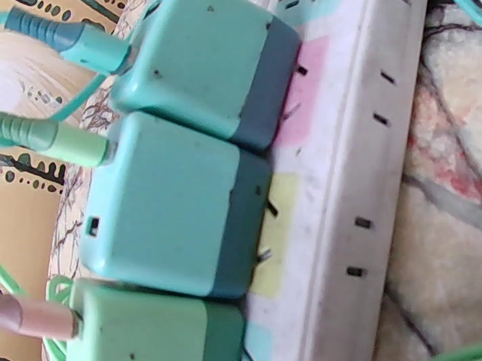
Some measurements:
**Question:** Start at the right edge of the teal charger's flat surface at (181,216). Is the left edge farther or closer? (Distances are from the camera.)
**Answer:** Closer

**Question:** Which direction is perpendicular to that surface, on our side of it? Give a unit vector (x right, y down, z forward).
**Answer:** (0.51, -0.01, -0.86)

